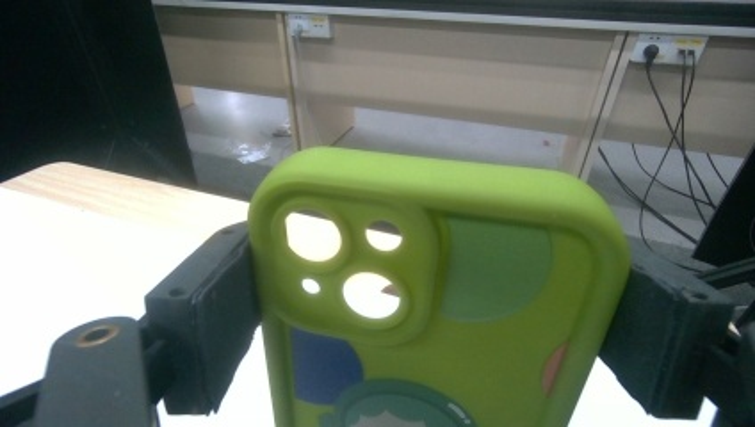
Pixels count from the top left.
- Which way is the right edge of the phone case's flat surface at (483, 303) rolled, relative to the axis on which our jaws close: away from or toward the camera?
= toward
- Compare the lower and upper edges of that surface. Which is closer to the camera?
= upper
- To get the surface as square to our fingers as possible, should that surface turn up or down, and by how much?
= turn it up by 4 degrees
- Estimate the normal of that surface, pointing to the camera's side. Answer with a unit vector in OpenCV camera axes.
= (-0.16, 0.35, -0.92)
